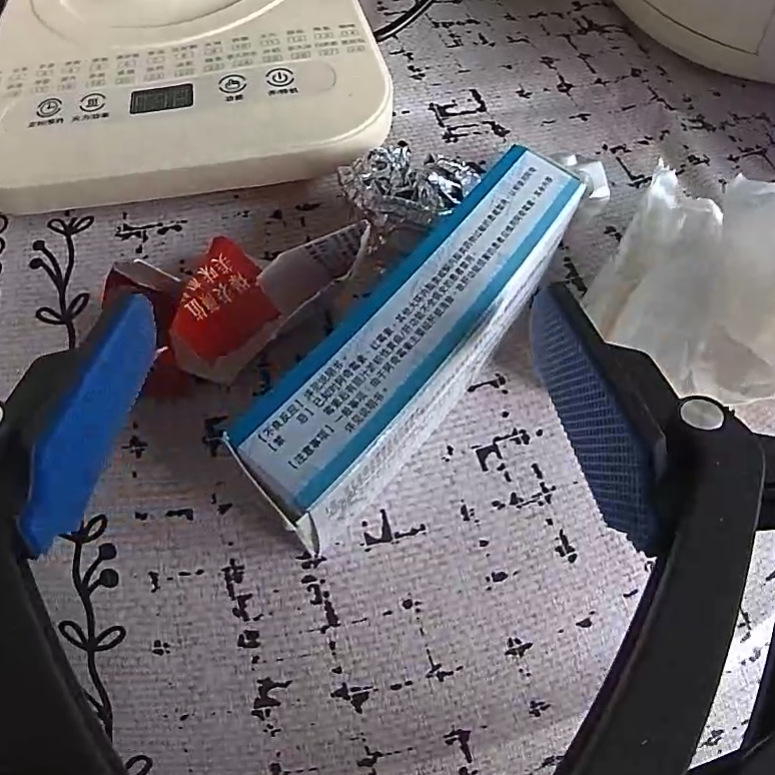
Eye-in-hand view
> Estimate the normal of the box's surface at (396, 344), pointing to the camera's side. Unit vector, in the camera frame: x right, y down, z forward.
x=0.11, y=-0.35, z=-0.93
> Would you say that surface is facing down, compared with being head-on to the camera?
no
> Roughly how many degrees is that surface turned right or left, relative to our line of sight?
right by 7°
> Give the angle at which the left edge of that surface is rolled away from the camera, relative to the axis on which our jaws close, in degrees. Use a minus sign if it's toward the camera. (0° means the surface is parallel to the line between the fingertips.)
-1
